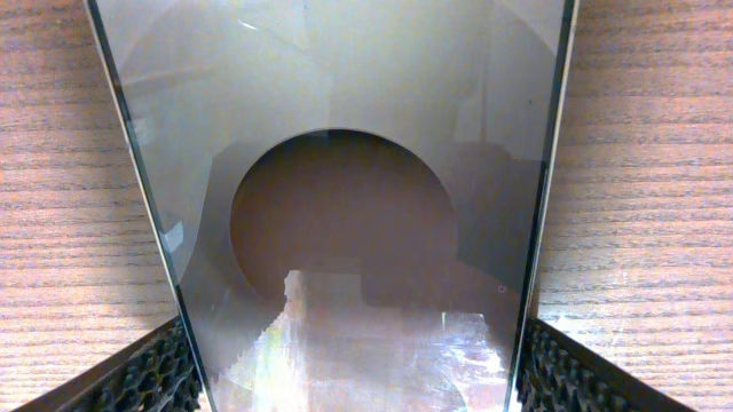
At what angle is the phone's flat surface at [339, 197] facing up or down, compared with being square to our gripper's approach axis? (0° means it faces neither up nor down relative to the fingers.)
4 deg up

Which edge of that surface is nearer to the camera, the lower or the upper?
The upper edge

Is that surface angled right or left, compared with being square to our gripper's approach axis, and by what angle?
0 deg

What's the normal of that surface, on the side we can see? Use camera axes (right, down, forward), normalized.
[-0.01, 0.37, -0.93]

